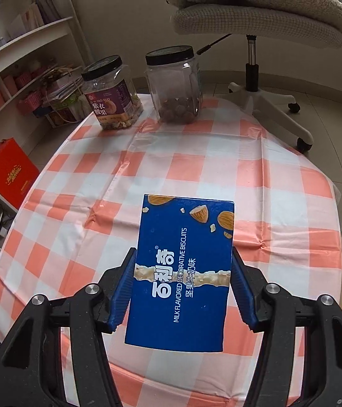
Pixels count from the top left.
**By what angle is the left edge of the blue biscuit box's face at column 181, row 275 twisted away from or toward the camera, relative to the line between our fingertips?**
0 degrees

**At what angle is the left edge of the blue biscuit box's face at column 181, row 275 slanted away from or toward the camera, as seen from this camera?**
0 degrees

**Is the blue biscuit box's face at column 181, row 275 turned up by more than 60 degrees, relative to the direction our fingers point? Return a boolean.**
false

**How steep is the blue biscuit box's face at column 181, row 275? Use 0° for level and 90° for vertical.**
15 degrees

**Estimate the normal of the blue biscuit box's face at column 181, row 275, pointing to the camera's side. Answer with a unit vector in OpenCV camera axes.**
(-0.06, -0.36, -0.93)

